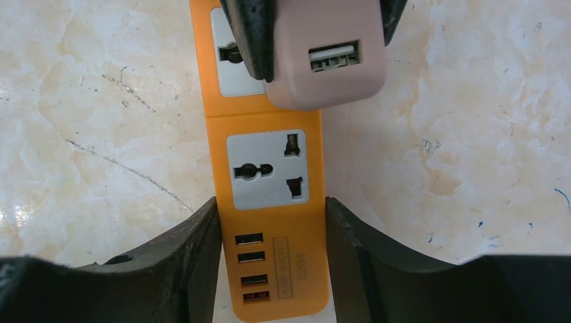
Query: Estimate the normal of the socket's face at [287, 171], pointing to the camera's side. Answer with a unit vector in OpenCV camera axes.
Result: [0.12, 0.21, -0.97]
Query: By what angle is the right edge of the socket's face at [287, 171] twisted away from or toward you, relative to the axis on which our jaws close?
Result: away by 6 degrees
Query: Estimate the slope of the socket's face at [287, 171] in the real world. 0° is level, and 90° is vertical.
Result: 5 degrees
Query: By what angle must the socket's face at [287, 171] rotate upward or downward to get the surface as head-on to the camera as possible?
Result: turn it up by 14 degrees
